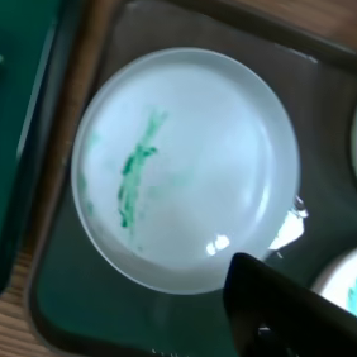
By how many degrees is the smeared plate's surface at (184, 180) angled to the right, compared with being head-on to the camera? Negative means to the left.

29

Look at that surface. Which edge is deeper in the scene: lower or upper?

Lower

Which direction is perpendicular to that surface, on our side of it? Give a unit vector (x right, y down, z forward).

(0.46, 0.13, -0.88)

